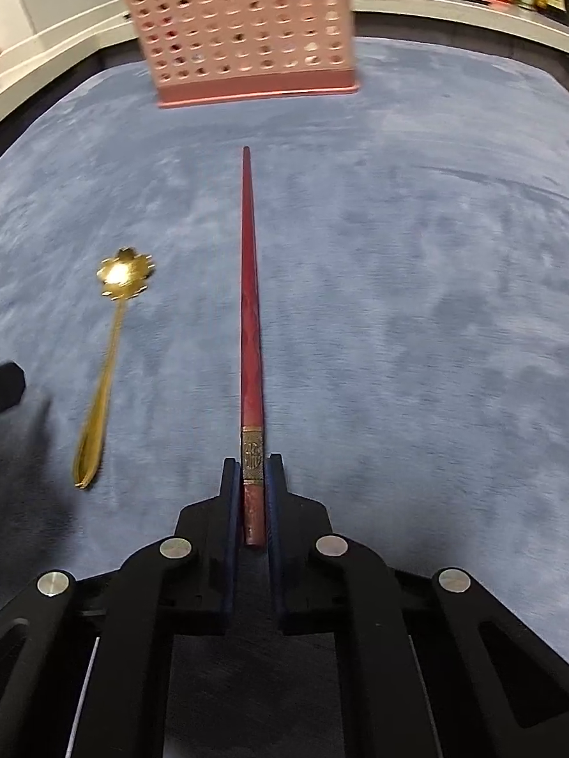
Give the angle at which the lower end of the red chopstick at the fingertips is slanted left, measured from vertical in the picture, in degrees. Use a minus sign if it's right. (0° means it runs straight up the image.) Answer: -1
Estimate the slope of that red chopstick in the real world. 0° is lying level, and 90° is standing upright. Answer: 2°
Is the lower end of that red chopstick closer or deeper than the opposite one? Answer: closer
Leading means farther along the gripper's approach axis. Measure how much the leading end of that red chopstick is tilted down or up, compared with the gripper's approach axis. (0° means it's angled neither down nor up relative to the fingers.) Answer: up by 44°
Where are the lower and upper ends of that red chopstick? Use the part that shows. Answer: 255,549 and 246,147
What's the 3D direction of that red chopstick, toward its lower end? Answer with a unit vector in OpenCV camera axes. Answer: [0.06, 0.86, -0.50]
